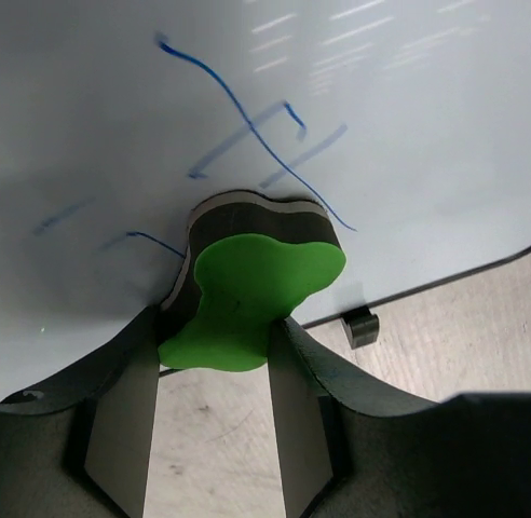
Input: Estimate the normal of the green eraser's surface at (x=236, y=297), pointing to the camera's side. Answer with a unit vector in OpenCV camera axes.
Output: x=0.23, y=0.71, z=-0.66
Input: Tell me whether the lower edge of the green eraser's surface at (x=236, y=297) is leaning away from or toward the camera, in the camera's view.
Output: Away
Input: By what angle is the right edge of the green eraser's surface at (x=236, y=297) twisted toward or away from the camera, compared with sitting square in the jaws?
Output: Away by 9°
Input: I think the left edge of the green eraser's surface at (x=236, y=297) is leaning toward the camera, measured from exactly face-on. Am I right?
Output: Yes
